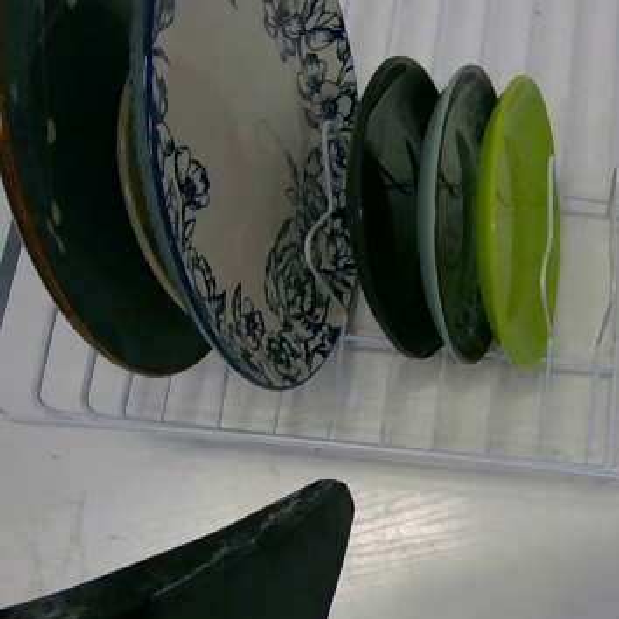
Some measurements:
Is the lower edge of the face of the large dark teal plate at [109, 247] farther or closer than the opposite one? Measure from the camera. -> Closer.
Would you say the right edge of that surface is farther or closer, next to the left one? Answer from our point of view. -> Farther.
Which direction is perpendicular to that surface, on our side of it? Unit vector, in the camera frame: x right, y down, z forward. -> (0.93, -0.10, -0.35)
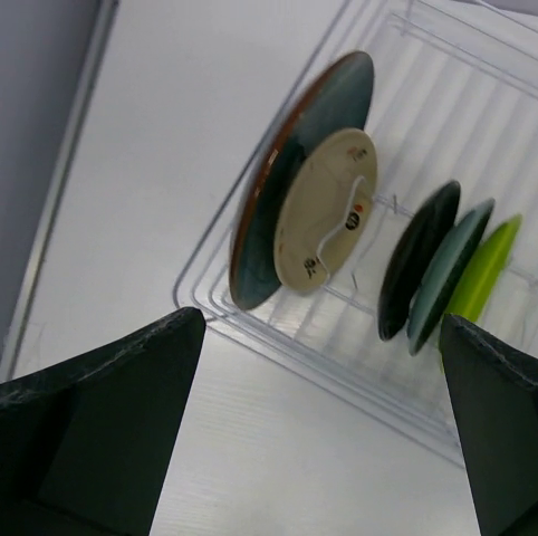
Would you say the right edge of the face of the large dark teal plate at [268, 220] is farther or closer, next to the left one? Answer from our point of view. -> Farther.
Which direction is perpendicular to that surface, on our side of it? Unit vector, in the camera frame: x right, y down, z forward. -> (0.87, 0.40, -0.27)
